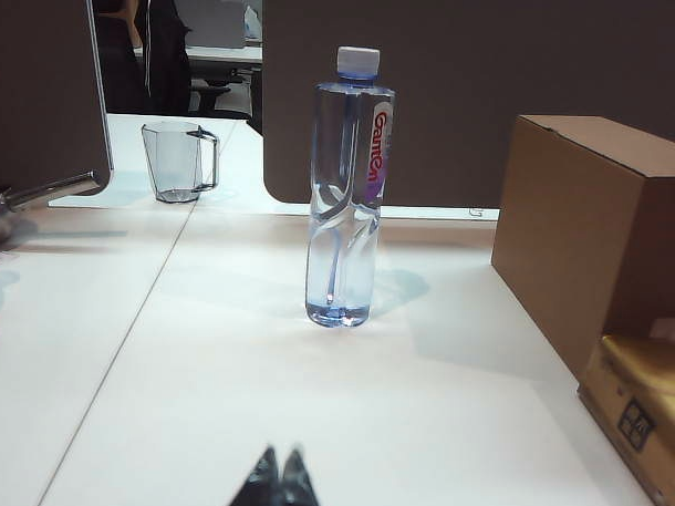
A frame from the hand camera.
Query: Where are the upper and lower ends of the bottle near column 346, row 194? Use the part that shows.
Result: column 354, row 47 and column 339, row 328
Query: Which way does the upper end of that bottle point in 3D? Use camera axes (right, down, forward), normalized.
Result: [0.04, -0.90, -0.44]
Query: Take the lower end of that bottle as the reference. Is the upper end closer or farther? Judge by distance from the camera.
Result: closer
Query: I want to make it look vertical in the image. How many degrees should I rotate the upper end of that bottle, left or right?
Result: turn it 3° left
